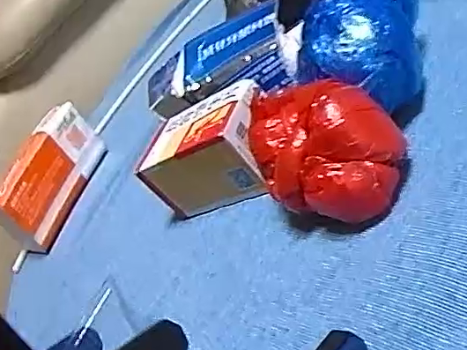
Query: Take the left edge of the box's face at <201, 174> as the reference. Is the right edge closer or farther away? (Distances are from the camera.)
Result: Closer.
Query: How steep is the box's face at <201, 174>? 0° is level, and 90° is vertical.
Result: 89 degrees.
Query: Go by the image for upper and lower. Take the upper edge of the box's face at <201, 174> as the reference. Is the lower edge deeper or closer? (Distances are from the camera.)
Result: Deeper.
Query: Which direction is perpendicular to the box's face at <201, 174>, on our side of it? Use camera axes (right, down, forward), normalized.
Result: x=-0.32, y=0.73, z=-0.60
